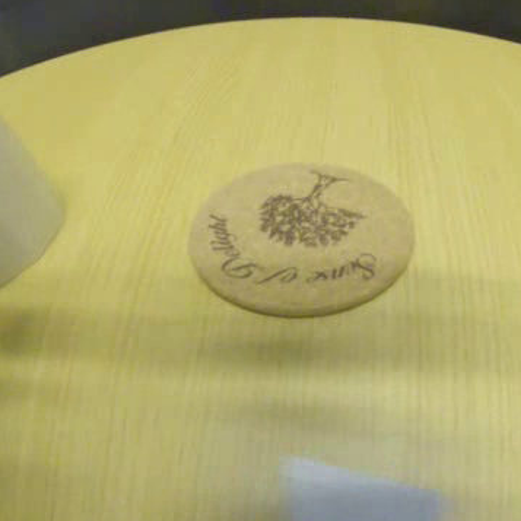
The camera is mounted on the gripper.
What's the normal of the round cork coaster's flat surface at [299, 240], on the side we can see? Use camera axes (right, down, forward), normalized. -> (-0.12, -0.64, -0.76)
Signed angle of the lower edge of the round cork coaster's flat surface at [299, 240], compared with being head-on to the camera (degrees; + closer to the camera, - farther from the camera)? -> 43
